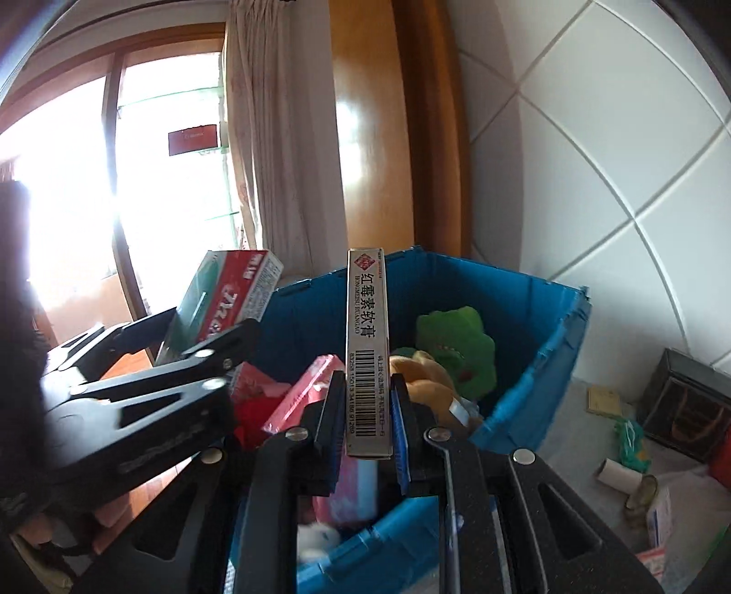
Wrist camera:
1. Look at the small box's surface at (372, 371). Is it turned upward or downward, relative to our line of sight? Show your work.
Normal (right, down, forward): x=0.01, y=-0.47, z=-0.88
Result: up
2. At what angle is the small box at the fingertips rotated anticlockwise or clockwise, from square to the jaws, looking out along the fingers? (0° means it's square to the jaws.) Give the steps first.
Ends: upper (367, 248); lower (369, 459)
Axis, lower to upper (right, down, forward): x=-0.01, y=-0.88, z=0.47
Fingers: x=0.00, y=-0.22, z=0.98
Result: 1° anticlockwise
